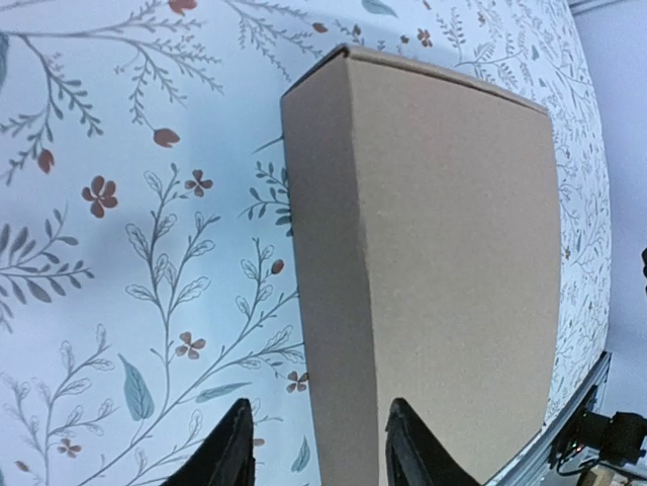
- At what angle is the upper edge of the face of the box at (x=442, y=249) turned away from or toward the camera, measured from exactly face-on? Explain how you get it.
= Normal (right, down, forward): x=0.49, y=0.04, z=-0.87
Result: Toward the camera by 4°
